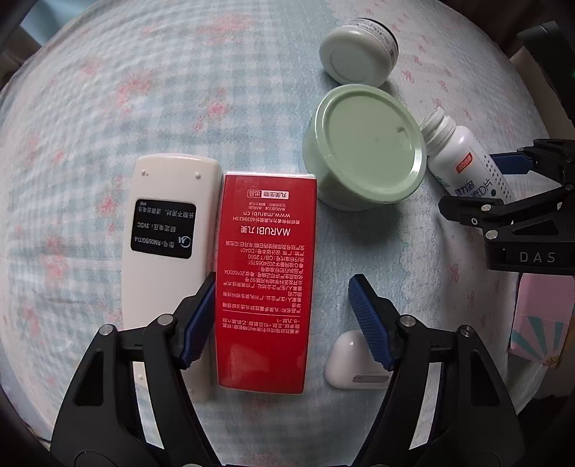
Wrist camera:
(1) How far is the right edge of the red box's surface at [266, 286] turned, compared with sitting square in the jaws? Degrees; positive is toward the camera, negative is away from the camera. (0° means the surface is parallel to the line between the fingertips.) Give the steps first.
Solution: Normal (right, down, forward): x=0.03, y=-0.09, z=-1.00
Line between the fingertips: x=1.00, y=0.01, z=0.01
Result: -1
